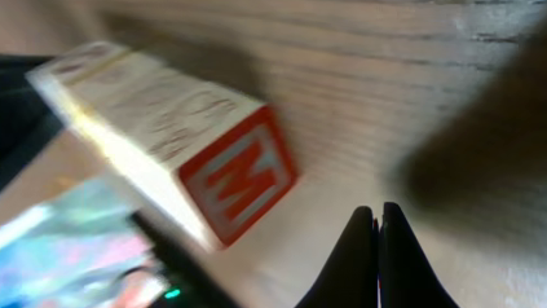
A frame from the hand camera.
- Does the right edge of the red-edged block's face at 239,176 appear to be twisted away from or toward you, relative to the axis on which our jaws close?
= Away from me.
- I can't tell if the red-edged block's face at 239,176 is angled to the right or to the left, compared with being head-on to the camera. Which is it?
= To the right.
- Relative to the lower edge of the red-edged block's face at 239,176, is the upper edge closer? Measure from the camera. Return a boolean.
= True
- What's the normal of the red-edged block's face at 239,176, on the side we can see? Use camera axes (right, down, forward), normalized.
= [0.60, 0.29, -0.74]
